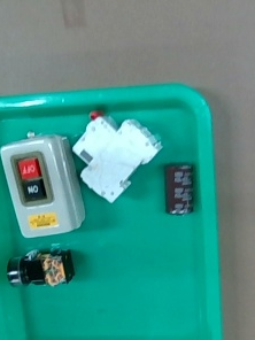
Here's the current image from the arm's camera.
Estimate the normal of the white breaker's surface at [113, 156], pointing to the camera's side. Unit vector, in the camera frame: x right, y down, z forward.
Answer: [-0.21, 0.14, -0.97]
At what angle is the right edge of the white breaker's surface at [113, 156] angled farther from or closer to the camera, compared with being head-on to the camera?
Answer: Closer by 14°.
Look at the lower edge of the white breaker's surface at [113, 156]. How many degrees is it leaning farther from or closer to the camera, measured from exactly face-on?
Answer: Farther by 7°.
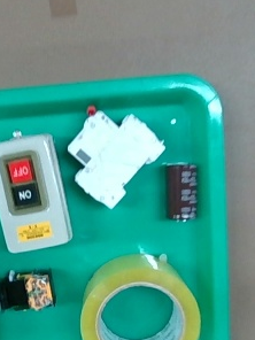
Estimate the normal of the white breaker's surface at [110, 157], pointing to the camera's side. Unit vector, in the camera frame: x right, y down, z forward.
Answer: [0.10, 0.05, -0.99]
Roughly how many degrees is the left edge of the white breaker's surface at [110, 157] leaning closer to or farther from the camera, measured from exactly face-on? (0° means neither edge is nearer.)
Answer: Closer by 4°.
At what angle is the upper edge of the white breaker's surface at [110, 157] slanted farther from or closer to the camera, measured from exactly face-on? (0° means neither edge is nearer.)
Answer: Closer by 1°.
